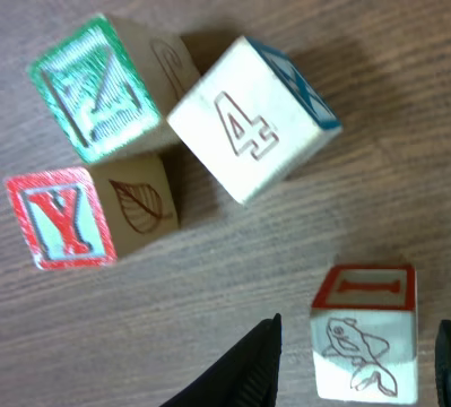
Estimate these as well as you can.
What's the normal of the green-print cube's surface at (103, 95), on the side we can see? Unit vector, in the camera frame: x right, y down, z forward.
(-0.47, 0.27, -0.84)

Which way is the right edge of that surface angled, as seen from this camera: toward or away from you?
Toward.

